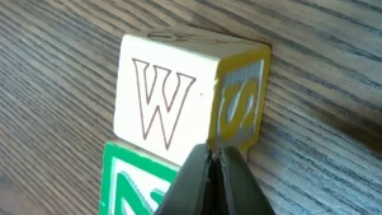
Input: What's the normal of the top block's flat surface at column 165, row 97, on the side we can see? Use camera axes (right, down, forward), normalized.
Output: (-0.57, 0.24, -0.79)
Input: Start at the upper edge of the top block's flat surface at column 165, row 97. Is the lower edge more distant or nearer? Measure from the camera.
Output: More distant.
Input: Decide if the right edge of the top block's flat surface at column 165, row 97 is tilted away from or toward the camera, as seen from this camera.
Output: Toward the camera.
